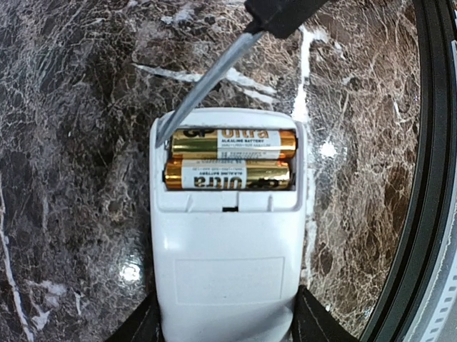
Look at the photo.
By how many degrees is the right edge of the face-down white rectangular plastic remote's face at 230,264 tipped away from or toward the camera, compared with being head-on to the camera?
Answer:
7 degrees away from the camera
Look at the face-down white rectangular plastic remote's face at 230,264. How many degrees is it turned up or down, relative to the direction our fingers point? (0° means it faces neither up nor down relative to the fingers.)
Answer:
22 degrees up
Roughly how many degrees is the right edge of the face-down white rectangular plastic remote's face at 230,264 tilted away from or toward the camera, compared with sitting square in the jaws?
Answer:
5 degrees away from the camera
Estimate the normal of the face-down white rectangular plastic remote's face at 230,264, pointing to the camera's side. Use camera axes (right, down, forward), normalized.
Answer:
(0.10, 0.02, -0.99)
